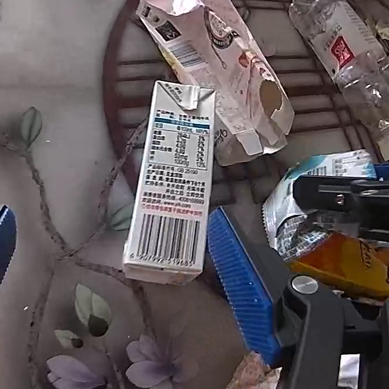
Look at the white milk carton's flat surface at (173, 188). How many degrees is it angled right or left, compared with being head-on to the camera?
9 degrees right
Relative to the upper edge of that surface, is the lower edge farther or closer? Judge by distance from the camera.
closer
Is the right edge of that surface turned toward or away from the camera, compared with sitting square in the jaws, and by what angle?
1 degree toward
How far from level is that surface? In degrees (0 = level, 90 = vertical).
2 degrees
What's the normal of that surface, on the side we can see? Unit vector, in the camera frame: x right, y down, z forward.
x=0.20, y=-0.34, z=-0.92
